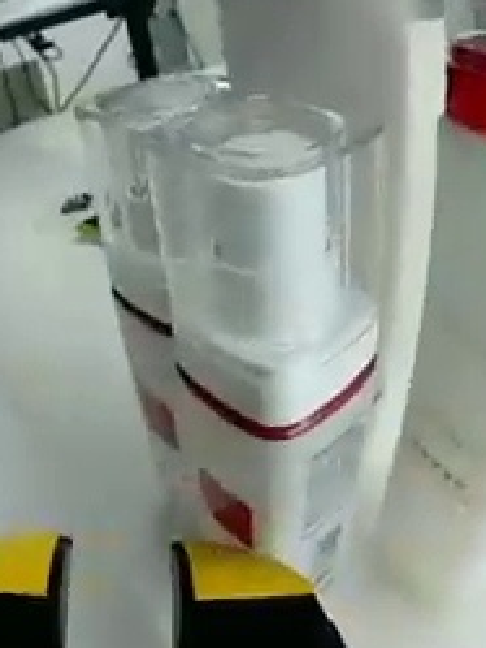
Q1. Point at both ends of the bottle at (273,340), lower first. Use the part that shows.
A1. (265,585) and (256,95)

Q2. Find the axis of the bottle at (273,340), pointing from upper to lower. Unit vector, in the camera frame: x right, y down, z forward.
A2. (0.05, 0.87, 0.49)

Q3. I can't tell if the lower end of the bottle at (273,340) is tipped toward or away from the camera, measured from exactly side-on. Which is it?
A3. Away

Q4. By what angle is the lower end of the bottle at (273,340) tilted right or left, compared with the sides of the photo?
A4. 1° right

